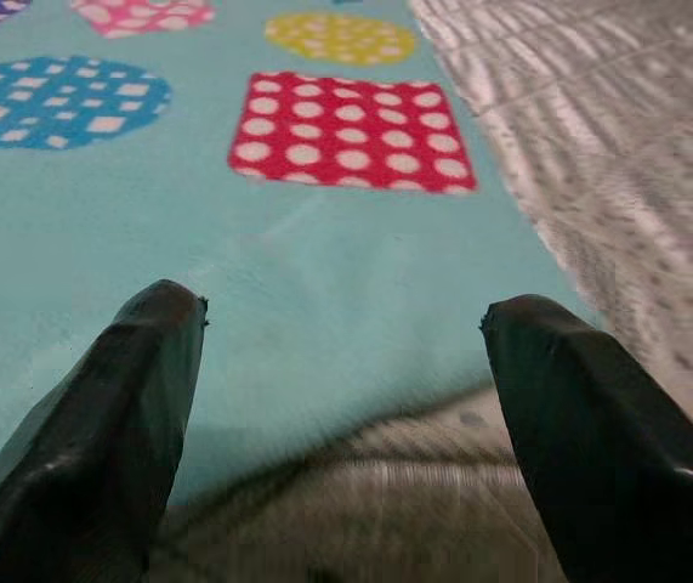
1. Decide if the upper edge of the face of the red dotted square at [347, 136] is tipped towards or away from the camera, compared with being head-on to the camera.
away
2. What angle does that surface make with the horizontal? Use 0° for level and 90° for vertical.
1°
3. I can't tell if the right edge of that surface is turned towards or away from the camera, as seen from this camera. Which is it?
away
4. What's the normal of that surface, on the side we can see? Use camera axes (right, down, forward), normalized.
(0.15, -0.71, -0.68)
